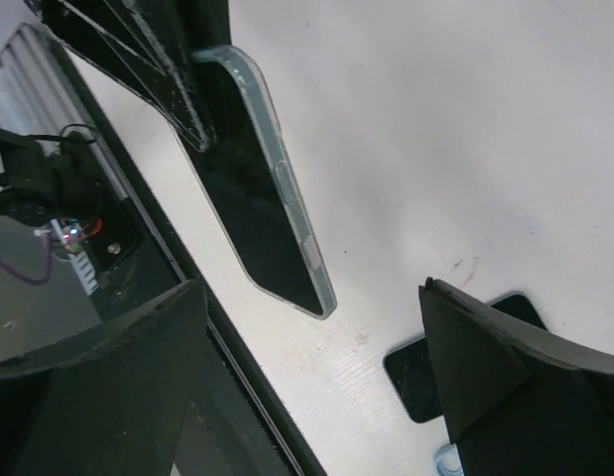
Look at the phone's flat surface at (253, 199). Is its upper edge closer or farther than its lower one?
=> Closer.
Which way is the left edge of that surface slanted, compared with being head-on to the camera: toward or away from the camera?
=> Away from the camera.
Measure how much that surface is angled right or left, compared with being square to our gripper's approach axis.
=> Left by 36 deg.
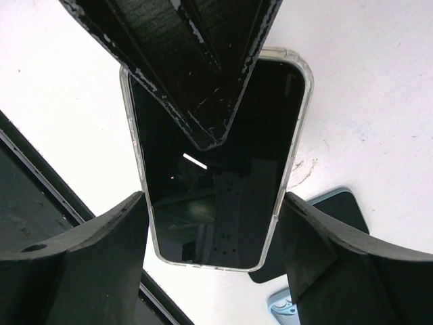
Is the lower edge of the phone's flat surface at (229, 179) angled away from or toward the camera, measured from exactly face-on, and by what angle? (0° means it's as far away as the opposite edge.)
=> Away from the camera by 41 deg.
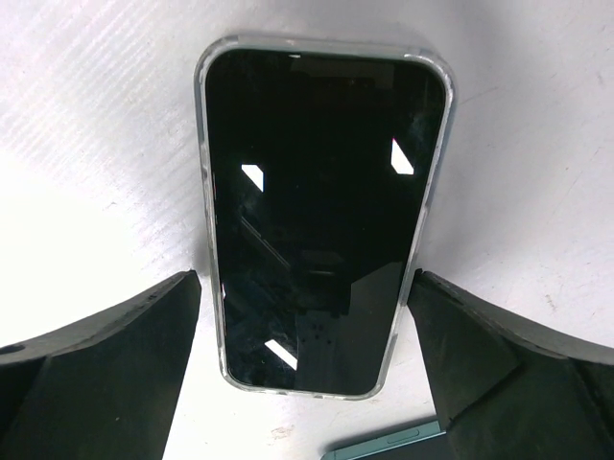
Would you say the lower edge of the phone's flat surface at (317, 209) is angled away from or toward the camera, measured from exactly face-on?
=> Away from the camera.
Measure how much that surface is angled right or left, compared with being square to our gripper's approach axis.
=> Left by 2 deg.
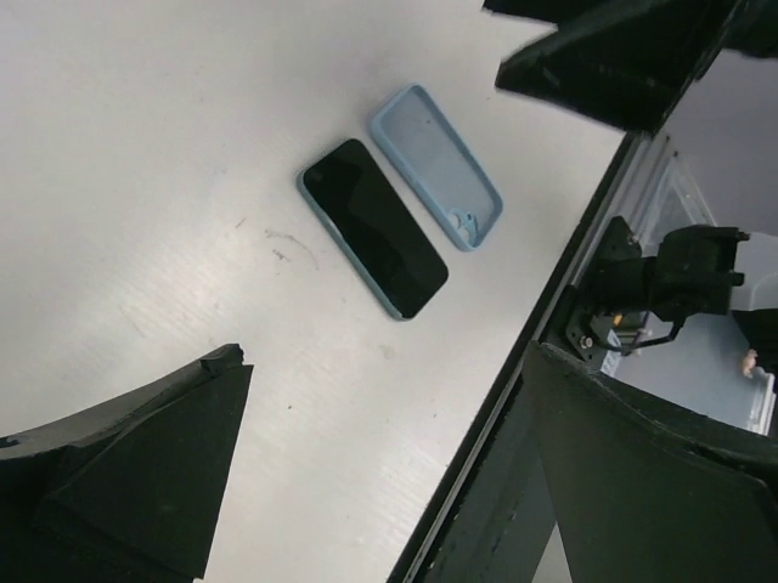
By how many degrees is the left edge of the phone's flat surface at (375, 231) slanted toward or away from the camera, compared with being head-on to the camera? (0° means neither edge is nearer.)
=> Toward the camera by 32 deg.
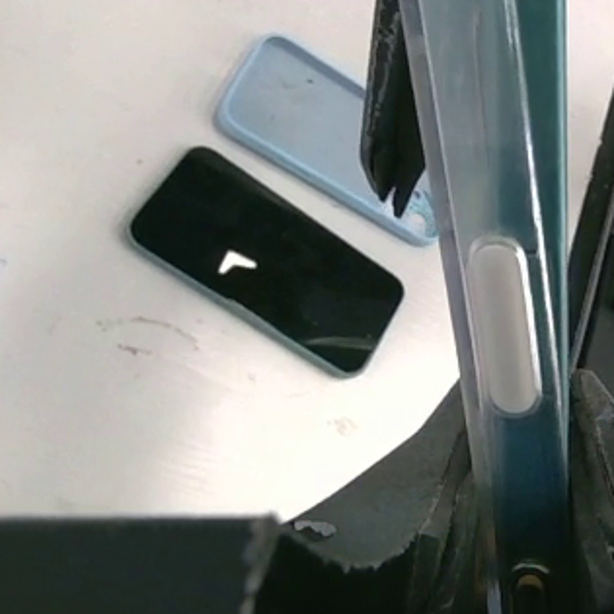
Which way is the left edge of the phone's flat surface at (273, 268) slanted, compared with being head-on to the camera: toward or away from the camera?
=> Toward the camera.
